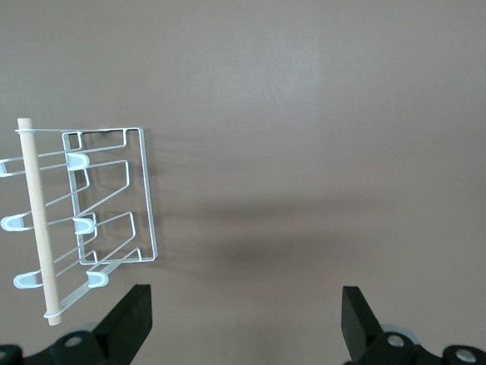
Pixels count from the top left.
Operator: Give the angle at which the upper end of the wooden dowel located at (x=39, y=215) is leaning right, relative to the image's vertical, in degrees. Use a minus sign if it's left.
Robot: -9
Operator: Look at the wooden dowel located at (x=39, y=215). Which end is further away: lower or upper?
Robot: the lower end
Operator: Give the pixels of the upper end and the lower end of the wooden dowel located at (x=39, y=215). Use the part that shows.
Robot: (x=24, y=118) and (x=54, y=313)
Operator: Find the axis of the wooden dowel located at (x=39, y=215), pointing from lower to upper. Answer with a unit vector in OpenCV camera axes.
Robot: x=-0.08, y=-0.98, z=-0.15
